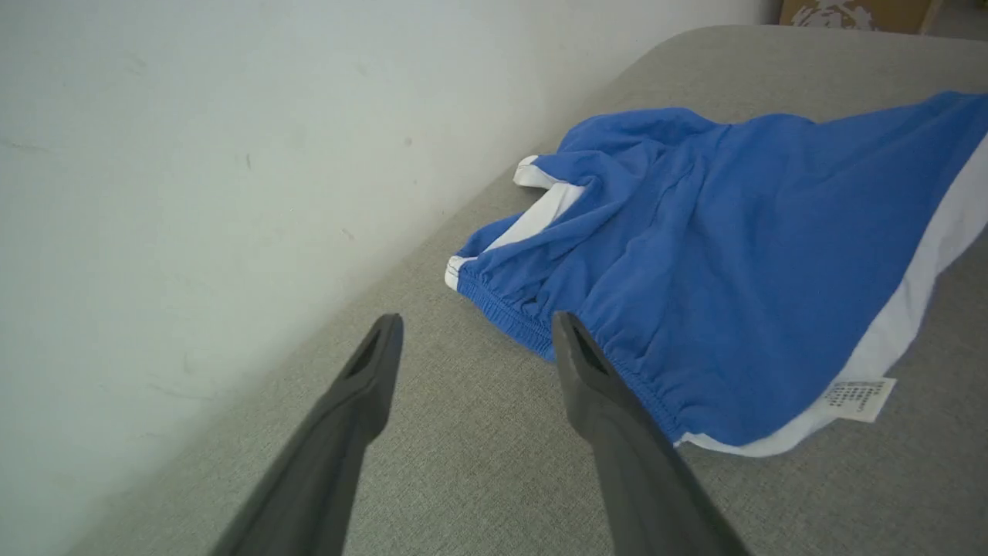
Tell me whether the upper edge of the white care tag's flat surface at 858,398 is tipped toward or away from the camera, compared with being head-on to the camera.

Away from the camera.

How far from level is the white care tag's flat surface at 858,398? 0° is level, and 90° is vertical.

17 deg.

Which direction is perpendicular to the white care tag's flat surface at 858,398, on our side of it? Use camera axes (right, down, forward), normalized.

[-0.22, -0.47, -0.86]

